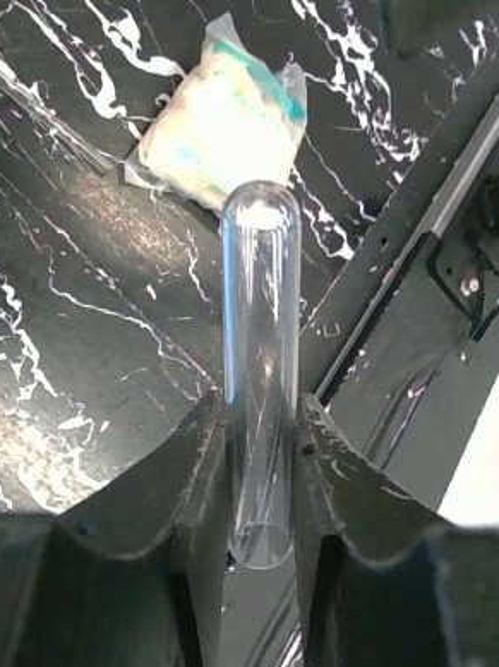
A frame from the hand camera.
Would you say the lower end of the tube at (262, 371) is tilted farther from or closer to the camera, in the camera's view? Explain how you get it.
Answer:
Ends: lower (262, 568); upper (262, 182)
Axis, upper to lower (right, down, forward): [0.01, 0.90, 0.44]
Result: farther from the camera
